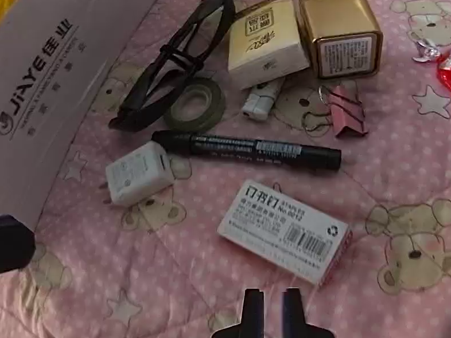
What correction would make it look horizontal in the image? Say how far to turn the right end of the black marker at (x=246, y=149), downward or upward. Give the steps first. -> Ends: right (x=341, y=160); left (x=151, y=141)
Result: Turn it up by 6°.
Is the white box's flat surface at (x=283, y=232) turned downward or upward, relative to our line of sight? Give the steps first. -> Normal (right, down, forward): x=-0.33, y=-0.38, z=-0.87
Result: Up.
